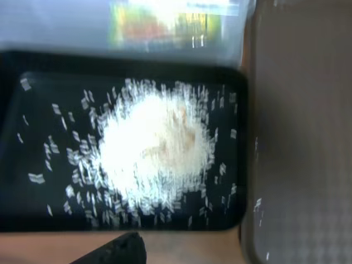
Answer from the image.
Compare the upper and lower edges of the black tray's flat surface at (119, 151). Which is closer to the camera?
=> The lower edge
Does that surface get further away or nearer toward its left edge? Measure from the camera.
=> Further away
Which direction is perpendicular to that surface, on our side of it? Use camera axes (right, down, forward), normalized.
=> x=-0.16, y=-0.36, z=-0.92
